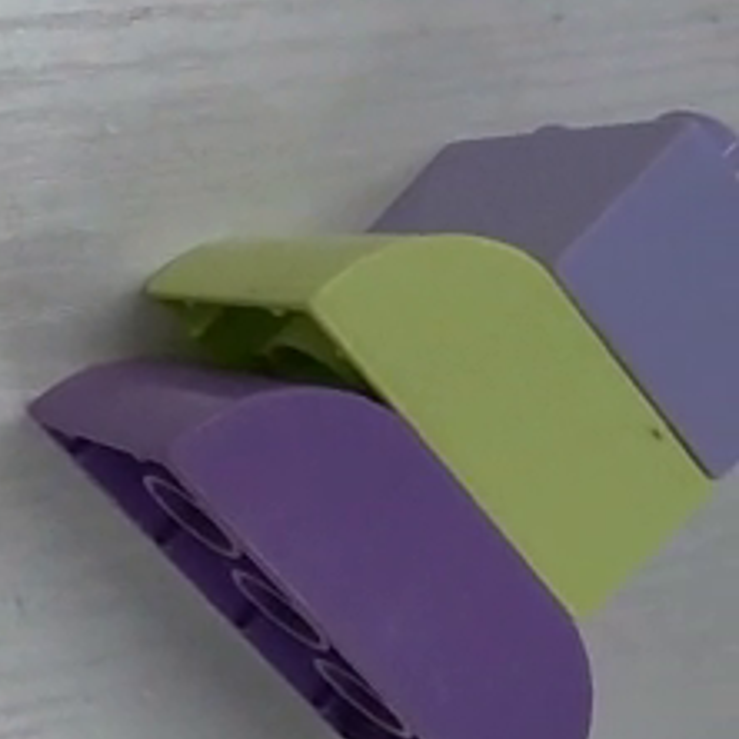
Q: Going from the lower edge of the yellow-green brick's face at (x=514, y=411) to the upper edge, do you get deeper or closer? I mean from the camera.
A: closer
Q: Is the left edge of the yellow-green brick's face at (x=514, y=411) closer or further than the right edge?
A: closer
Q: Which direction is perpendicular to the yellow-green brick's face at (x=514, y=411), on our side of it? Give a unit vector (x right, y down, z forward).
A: (0.58, 0.11, -0.80)
